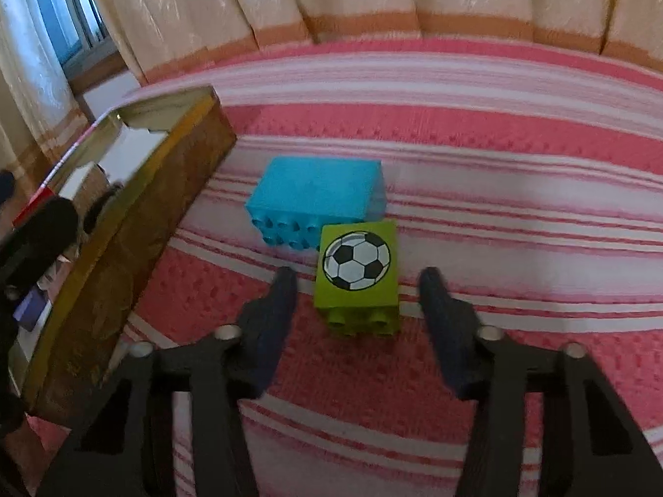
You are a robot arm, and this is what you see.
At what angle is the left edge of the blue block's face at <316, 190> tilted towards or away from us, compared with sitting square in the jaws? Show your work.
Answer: Normal (right, down, forward): (-0.23, -0.53, -0.82)
Line between the fingertips: (1.00, 0.01, -0.08)
Result: Away from us by 10 deg.
